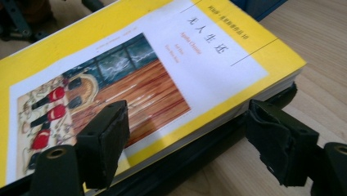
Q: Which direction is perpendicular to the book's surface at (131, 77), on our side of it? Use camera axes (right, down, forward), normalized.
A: [-0.19, -0.42, -0.89]
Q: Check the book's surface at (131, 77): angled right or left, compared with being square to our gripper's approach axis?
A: left
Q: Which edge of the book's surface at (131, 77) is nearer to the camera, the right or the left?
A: right
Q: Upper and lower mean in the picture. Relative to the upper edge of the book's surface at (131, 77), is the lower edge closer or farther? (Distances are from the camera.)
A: closer
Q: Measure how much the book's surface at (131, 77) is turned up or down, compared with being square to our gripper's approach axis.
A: up by 43°
